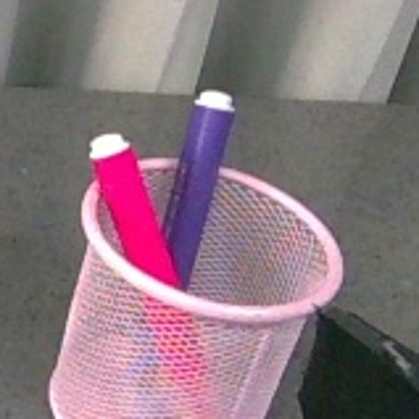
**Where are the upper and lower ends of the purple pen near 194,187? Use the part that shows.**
216,91 and 172,283

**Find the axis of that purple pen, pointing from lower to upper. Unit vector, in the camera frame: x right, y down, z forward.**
(0.21, -0.90, -0.39)

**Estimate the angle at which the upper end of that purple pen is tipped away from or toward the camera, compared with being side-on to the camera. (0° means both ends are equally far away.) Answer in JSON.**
{"direction": "toward", "degrees": 22}

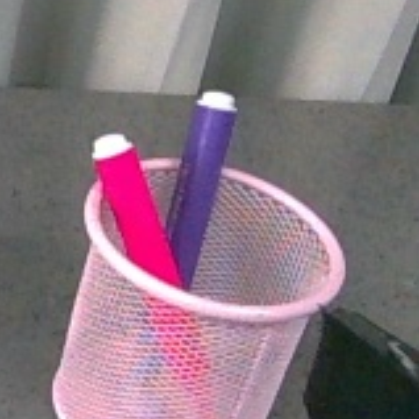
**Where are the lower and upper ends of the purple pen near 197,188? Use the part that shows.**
175,284 and 218,91

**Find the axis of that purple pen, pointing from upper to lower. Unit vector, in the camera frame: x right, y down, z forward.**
(-0.19, 0.84, 0.51)

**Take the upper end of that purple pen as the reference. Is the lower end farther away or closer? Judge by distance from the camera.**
Farther away

